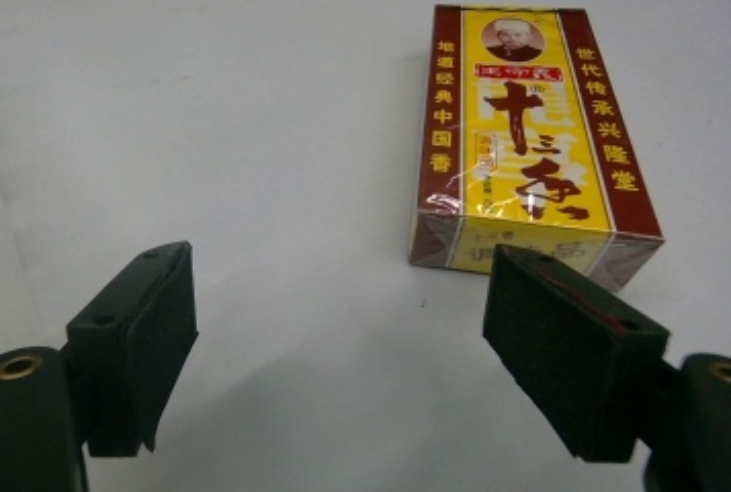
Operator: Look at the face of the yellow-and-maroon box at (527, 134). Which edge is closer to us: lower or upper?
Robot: The lower edge
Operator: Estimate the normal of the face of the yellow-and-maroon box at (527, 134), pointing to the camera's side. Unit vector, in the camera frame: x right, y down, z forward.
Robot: [0.05, -0.61, -0.79]
